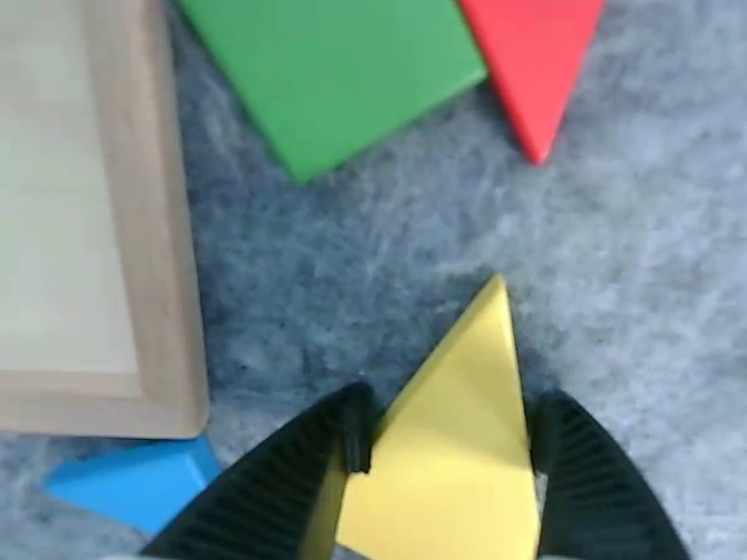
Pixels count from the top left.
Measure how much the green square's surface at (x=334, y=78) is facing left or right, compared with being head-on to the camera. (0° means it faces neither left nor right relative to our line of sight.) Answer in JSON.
{"direction": "left", "degrees": 7}

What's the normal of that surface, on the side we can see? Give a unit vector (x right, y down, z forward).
x=-0.06, y=0.40, z=-0.92

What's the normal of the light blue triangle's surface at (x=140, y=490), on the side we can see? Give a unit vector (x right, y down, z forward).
x=-0.03, y=0.36, z=-0.93

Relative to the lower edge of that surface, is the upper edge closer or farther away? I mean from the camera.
Closer

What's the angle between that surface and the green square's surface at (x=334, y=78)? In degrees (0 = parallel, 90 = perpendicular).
3 degrees

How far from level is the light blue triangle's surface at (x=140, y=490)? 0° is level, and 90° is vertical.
3 degrees

